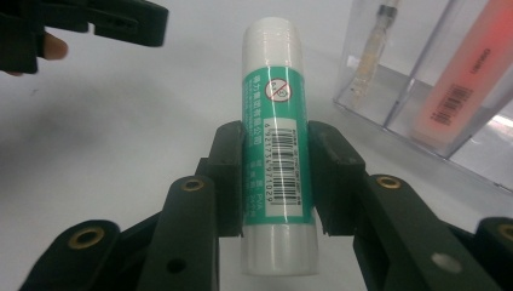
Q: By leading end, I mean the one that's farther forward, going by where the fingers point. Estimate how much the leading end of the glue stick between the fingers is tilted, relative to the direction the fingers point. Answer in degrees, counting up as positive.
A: 55
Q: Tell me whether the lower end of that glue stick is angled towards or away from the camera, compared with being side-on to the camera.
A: Towards the camera
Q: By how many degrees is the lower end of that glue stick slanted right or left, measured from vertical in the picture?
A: 1° right
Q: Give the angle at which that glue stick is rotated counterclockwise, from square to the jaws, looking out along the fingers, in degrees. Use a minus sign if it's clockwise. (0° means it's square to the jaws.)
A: 0
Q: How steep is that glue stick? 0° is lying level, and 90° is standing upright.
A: 15°
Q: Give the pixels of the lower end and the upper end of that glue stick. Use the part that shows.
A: (278, 274) and (272, 17)
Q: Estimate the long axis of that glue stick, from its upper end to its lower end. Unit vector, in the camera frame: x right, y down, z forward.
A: x=0.00, y=0.95, z=-0.30
